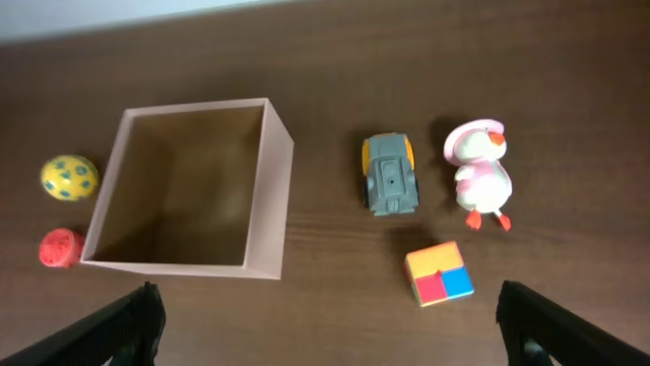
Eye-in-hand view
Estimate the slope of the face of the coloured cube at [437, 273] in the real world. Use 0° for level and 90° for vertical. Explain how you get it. Normal (right, down, forward): (-0.19, -0.35, -0.92)
Up: (-0.19, -0.37, -0.91)
Result: 2°
